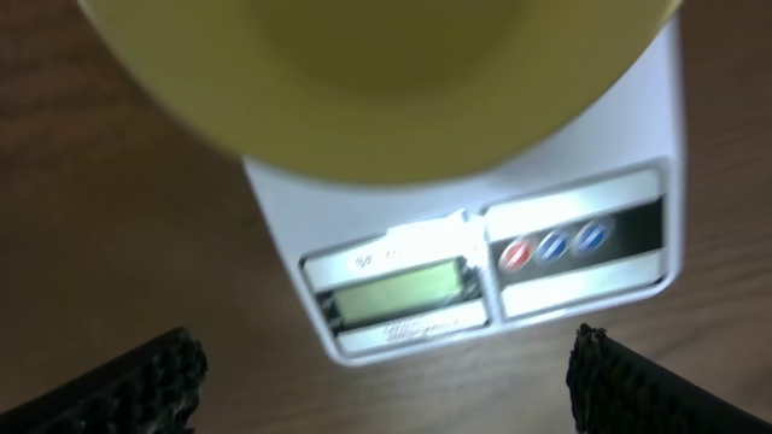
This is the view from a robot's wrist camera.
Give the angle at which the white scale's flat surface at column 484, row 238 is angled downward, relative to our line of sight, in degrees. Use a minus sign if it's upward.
27
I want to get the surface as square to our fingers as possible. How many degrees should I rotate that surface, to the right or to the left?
Turn it left by 1°.
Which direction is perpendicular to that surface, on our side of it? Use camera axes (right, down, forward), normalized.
(0.00, 0.39, -0.92)
